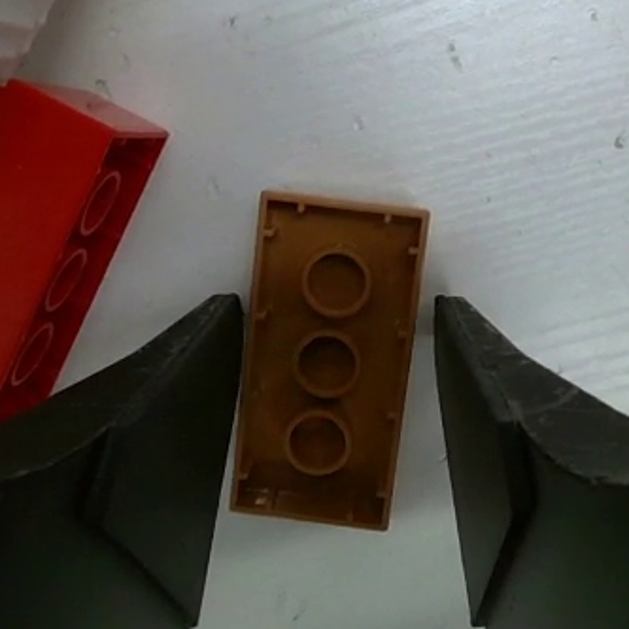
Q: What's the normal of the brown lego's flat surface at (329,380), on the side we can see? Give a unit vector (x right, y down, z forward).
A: (-0.14, 0.19, -0.97)
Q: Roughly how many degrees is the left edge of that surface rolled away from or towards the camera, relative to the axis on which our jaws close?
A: away by 4°
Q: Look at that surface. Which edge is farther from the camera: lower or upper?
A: lower
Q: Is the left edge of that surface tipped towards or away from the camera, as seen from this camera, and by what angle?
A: away by 7°
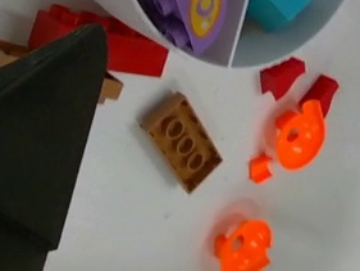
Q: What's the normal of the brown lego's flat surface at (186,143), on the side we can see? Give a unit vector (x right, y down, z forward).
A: (0.52, 0.40, -0.75)
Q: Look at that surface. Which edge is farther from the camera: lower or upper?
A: lower
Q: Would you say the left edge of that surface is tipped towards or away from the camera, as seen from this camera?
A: towards
